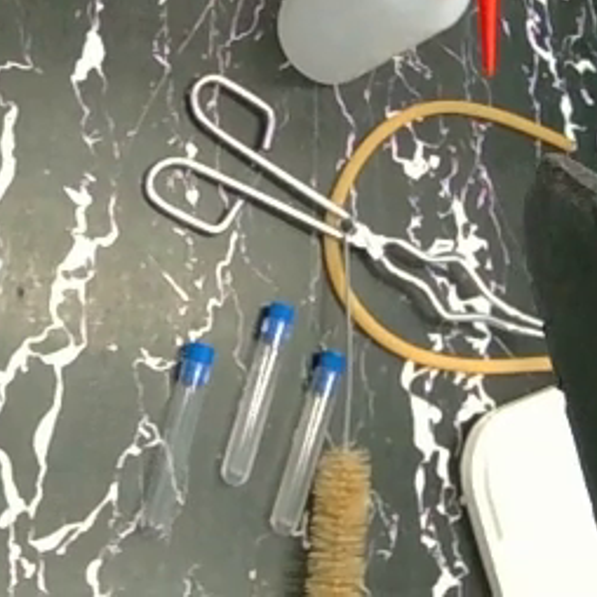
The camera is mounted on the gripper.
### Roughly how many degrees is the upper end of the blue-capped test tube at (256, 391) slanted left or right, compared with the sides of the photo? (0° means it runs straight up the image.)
Right by 15 degrees

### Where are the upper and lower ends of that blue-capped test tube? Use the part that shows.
(279, 302) and (232, 485)

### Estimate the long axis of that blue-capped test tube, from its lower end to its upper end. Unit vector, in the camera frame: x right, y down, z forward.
x=0.25, y=-0.95, z=0.17

